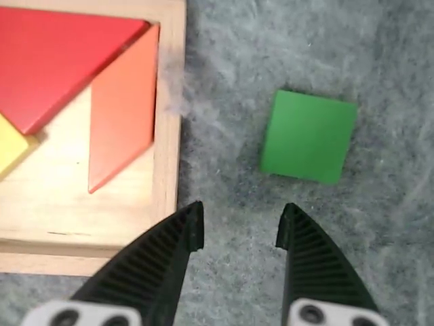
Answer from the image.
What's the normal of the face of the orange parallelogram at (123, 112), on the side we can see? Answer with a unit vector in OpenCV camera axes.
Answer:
(0.01, 0.19, -0.98)
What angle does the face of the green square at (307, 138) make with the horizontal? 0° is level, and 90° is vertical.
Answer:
1 degree
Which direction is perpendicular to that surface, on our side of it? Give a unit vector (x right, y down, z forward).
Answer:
(0.01, 0.15, -0.99)
